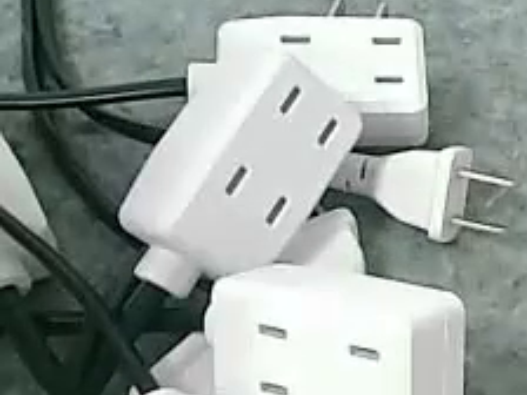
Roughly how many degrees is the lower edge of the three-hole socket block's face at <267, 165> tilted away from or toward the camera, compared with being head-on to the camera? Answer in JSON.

{"direction": "away", "degrees": 5}

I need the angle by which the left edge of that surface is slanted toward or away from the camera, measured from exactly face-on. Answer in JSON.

{"direction": "toward", "degrees": 35}

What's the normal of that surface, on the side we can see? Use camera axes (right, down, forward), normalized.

(0.56, 0.09, -0.82)

